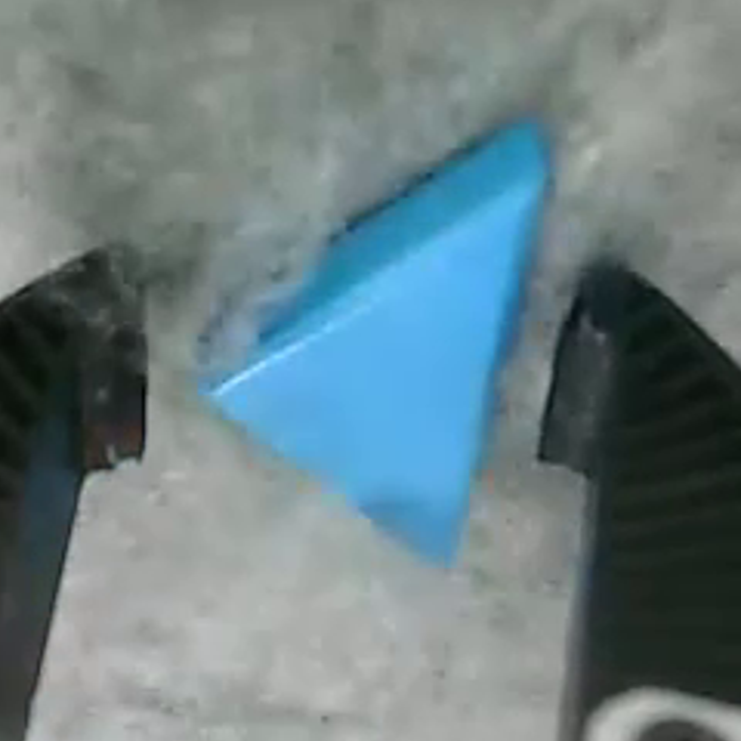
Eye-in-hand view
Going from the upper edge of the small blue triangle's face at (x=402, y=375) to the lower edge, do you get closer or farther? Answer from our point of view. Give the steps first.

Normal (right, down, forward): [0.03, 0.71, -0.70]
Result: Farther

